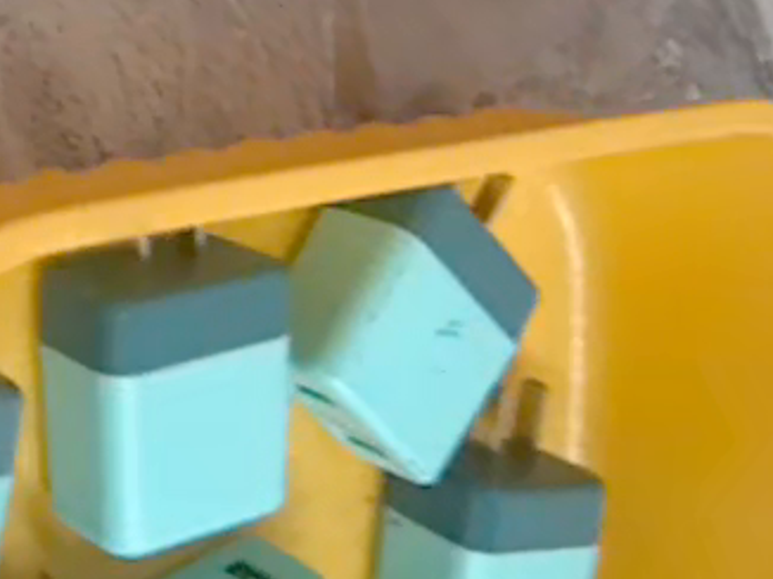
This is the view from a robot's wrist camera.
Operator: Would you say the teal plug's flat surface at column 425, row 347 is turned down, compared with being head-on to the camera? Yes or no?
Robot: yes
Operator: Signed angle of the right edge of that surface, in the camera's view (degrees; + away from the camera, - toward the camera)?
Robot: 44
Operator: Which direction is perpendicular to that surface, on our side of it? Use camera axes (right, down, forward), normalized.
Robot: [0.65, 0.29, -0.70]
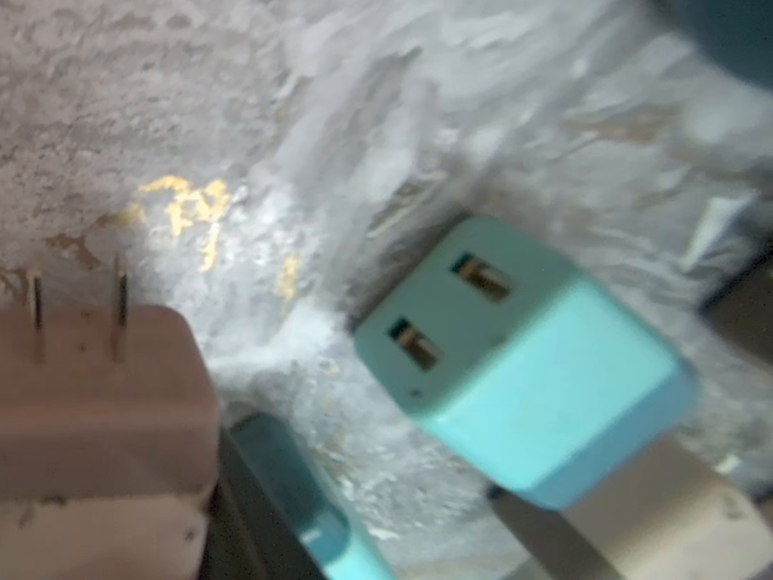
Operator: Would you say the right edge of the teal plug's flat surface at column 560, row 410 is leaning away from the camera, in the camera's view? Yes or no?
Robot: yes
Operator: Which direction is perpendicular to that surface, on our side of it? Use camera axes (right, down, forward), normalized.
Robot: [0.49, 0.50, -0.71]
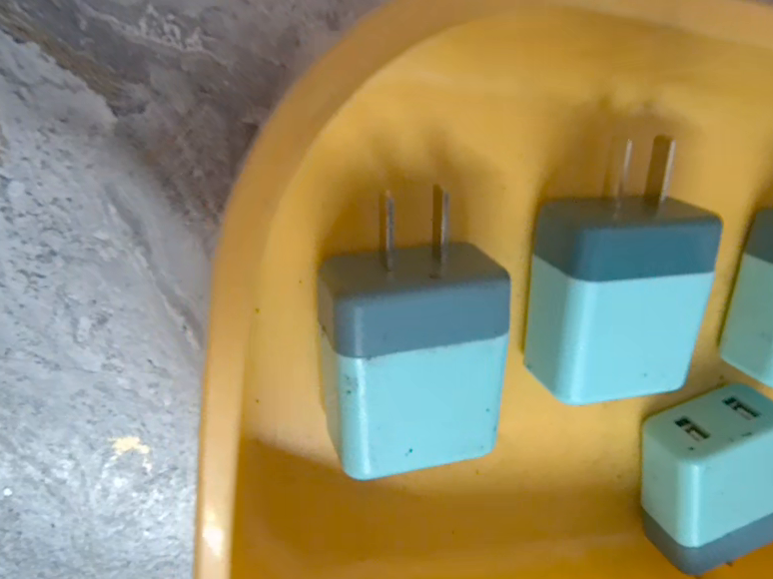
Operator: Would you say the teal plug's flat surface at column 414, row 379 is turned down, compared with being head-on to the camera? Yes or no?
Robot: yes
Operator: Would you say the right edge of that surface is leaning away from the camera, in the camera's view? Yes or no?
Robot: yes
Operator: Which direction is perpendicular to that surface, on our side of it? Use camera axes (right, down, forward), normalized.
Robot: [0.29, 0.33, -0.90]
